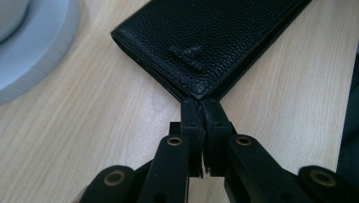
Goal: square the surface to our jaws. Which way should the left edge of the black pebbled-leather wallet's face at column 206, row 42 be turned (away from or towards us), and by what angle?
turn it 2 deg towards us
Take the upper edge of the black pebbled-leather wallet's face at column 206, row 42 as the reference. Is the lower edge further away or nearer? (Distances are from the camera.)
nearer
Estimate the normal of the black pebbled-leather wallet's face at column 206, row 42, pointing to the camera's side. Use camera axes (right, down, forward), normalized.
[-0.04, -0.31, -0.95]
